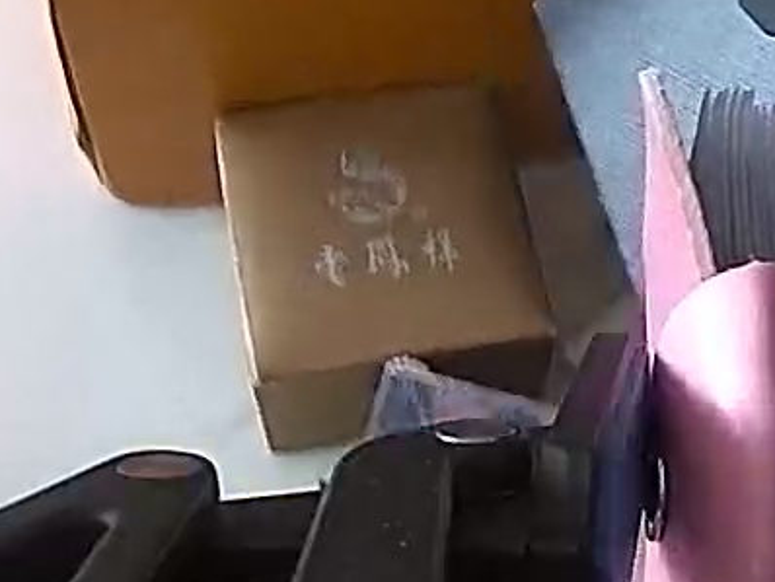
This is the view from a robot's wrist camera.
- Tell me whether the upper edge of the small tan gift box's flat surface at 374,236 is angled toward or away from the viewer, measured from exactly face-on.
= away
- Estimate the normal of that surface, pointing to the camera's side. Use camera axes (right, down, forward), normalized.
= x=-0.01, y=-0.41, z=-0.91
